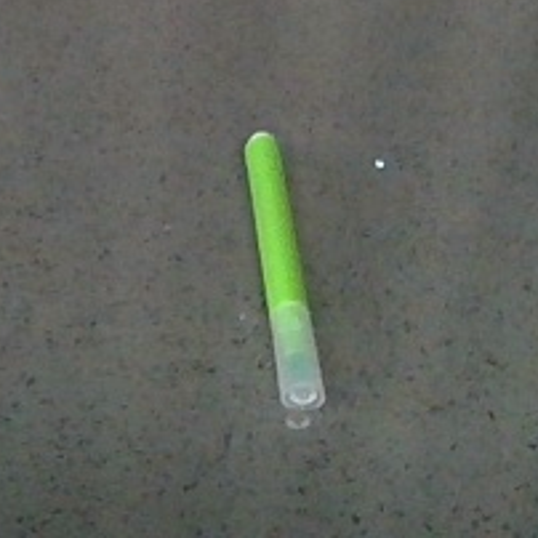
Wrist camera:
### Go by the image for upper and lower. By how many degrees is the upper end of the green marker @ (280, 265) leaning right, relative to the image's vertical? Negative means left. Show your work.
Ends: upper (259, 132); lower (303, 409)
Result: -9

